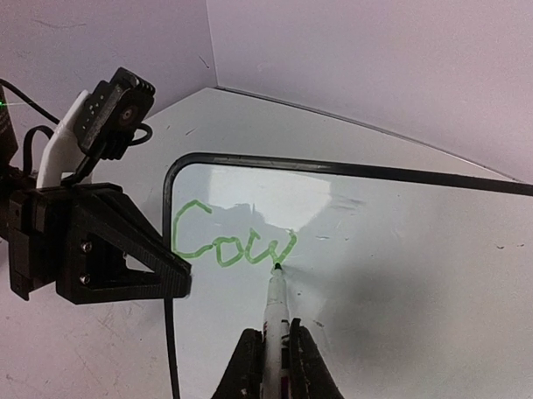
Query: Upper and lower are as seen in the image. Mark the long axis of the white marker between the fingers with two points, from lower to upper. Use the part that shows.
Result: (275, 398) and (278, 263)
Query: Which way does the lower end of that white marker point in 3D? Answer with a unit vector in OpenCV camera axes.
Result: [-0.04, 0.19, -0.98]
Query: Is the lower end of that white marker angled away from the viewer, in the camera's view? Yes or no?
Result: no
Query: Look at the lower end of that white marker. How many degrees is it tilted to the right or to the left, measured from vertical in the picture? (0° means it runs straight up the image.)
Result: 1 degree left
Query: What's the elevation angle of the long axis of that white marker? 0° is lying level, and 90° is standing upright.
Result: 31 degrees
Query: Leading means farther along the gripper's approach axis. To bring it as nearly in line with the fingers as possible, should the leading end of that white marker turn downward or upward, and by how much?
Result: turn it 17 degrees up
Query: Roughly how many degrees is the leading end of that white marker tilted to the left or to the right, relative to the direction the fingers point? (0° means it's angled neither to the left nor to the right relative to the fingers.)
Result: 1 degree right
